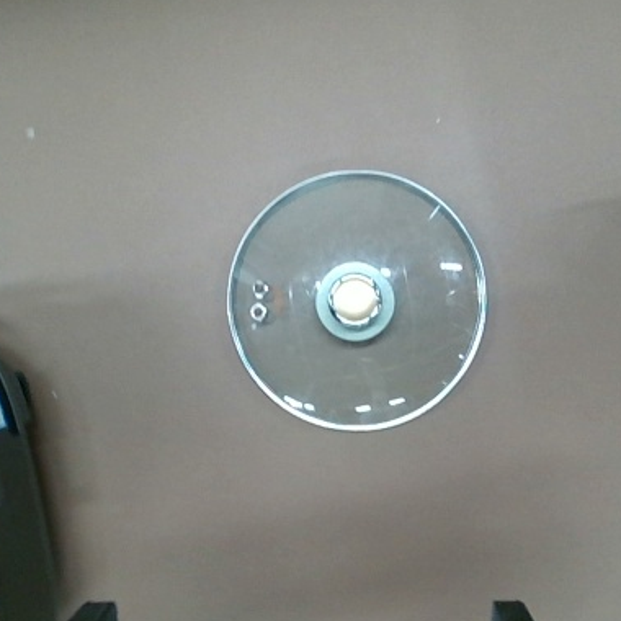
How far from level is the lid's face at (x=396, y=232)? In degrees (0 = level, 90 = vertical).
0°

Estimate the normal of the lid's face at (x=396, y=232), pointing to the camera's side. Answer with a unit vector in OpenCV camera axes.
(-0.07, -0.05, -1.00)

